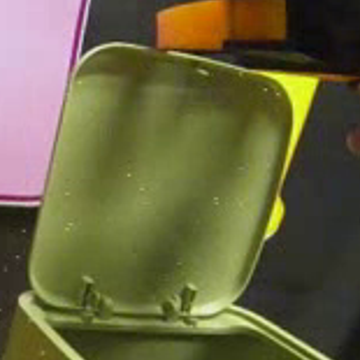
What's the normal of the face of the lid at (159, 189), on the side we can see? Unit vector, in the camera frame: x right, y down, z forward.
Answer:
x=0.54, y=0.31, z=-0.79
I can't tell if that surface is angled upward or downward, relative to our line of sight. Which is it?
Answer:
down
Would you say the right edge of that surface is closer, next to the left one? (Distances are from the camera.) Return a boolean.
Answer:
false
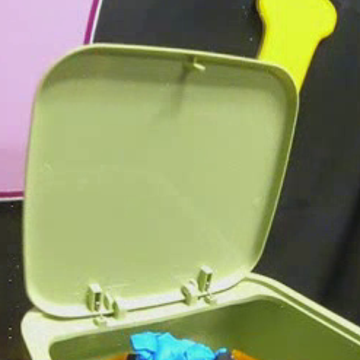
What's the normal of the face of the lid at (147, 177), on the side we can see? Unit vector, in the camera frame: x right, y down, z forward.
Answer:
x=0.55, y=0.29, z=-0.78
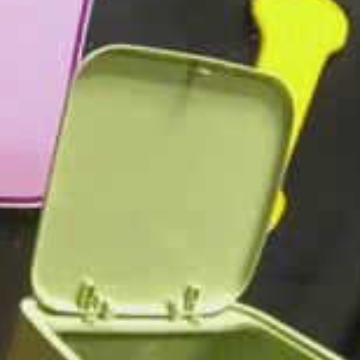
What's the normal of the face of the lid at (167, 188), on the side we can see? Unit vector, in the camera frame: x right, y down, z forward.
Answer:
x=0.59, y=0.20, z=-0.78
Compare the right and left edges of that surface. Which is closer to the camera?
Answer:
the left edge
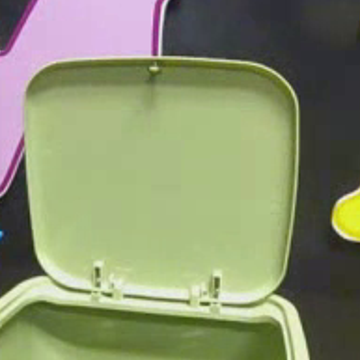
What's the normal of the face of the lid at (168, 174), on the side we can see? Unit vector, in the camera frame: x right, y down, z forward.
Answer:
x=-0.14, y=0.17, z=-0.98
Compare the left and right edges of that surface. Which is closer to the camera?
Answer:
the right edge
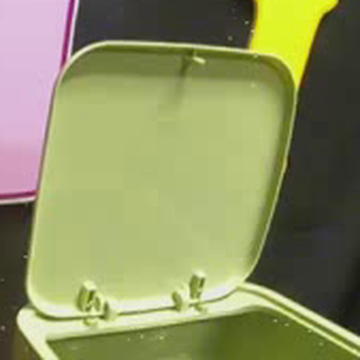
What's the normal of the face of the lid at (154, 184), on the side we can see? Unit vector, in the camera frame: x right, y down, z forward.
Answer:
x=0.60, y=0.25, z=-0.76
